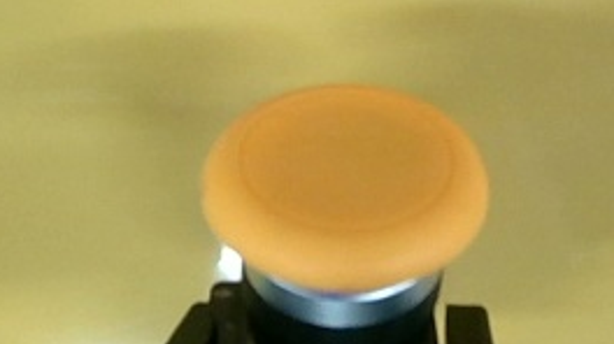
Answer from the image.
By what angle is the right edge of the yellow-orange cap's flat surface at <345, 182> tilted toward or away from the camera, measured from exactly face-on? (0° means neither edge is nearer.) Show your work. Normal (right, down, forward): (-0.11, -0.65, -0.76)
Result: 6° toward
